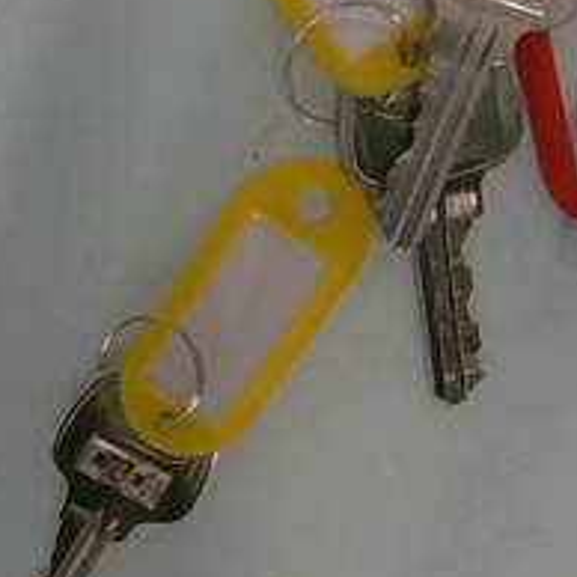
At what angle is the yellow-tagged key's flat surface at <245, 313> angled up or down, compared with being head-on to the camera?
up by 2°

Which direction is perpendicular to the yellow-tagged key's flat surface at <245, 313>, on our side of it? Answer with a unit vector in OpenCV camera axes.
(0.12, -0.05, -0.99)

